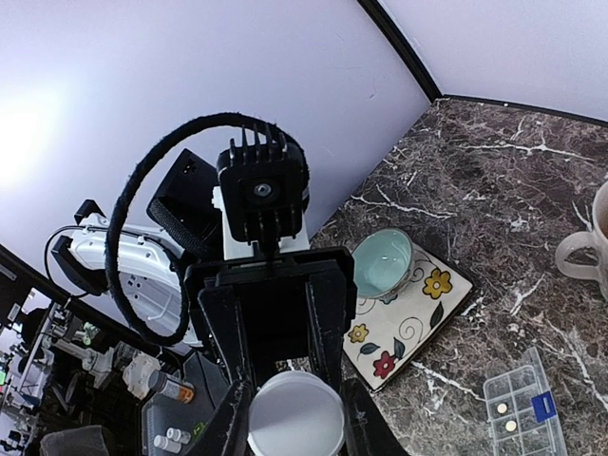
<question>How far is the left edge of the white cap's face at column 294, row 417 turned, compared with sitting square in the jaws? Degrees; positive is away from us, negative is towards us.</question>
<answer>-2</answer>
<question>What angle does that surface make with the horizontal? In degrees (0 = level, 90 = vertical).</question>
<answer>53 deg</answer>
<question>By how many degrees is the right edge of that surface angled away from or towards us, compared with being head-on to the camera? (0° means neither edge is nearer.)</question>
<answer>2 deg away</answer>
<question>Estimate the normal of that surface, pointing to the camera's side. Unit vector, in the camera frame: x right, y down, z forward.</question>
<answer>[0.06, -0.27, -0.96]</answer>
